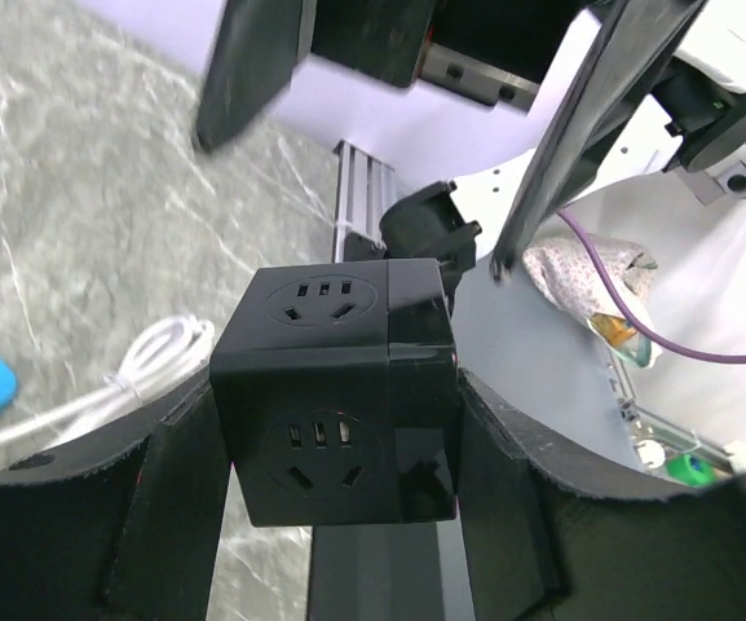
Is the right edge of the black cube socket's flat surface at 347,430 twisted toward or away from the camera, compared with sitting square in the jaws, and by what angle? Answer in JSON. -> {"direction": "toward", "degrees": 1}
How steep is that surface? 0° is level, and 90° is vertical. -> 69 degrees
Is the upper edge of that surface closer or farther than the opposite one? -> Closer
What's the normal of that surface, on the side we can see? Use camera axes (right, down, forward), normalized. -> (-0.01, 0.38, -0.93)
